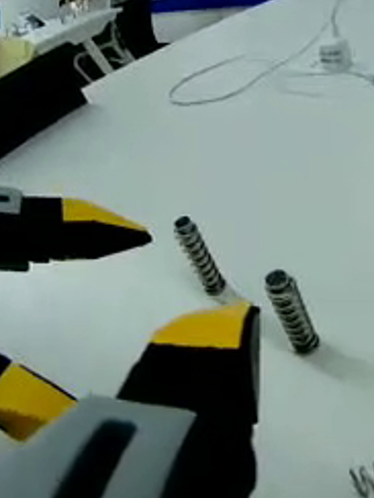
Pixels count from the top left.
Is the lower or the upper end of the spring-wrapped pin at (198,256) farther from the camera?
The lower end.
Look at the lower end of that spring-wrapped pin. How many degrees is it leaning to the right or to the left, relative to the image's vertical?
To the right by 28°.
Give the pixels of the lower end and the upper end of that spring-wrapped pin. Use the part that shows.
(219,293) and (179,217)
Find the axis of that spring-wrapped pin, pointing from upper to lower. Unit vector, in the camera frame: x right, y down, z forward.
x=0.37, y=0.71, z=0.60
